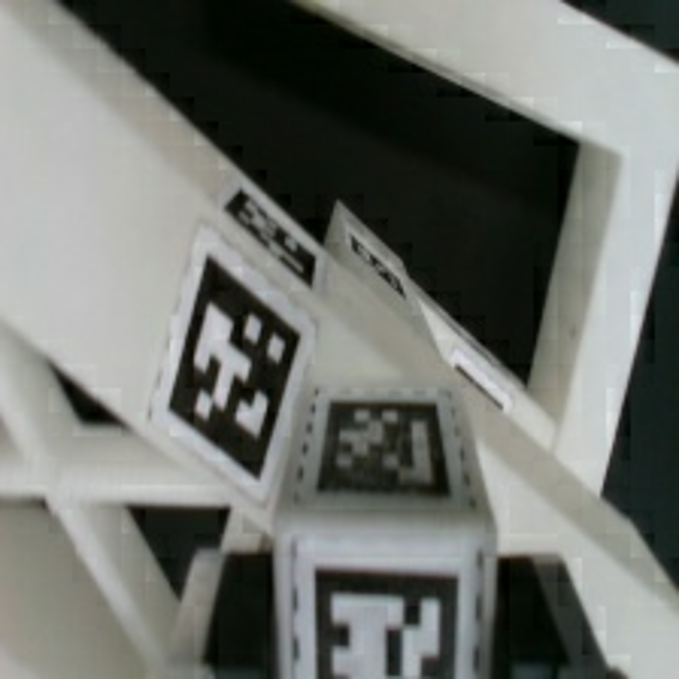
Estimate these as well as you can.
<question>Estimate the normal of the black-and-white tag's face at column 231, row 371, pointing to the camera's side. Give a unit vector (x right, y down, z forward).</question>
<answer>(0.01, 0.23, -0.97)</answer>
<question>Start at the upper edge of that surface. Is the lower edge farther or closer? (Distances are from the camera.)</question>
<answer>farther</answer>
